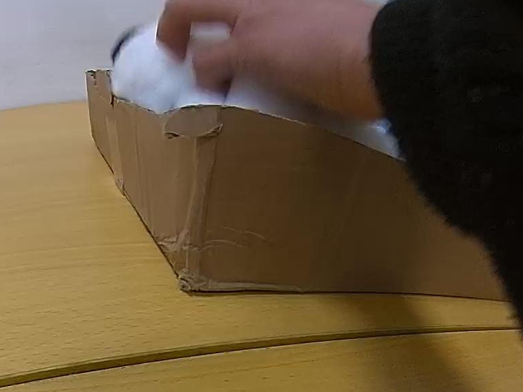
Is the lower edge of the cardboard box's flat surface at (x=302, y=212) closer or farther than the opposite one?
Farther.
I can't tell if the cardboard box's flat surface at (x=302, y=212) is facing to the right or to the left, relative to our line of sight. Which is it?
Right.
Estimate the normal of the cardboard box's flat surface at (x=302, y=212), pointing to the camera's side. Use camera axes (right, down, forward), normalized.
x=0.42, y=0.38, z=-0.82
